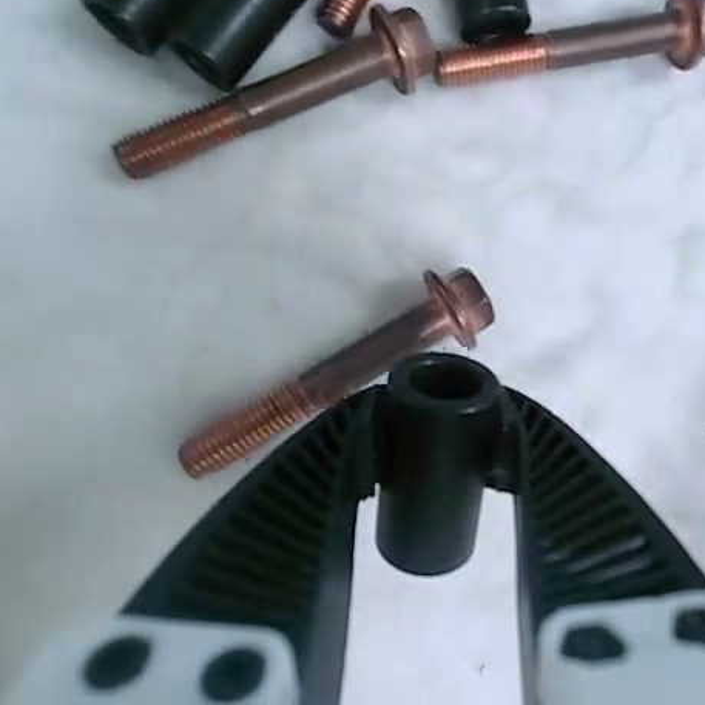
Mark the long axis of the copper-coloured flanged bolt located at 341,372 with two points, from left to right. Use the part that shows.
183,466 and 483,288

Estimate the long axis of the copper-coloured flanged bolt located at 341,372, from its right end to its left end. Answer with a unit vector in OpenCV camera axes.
[-0.86, 0.51, 0.04]

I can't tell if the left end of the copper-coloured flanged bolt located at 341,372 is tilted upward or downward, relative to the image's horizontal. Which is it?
Down.

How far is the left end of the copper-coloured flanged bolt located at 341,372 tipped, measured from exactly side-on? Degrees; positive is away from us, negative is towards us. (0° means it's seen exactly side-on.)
4

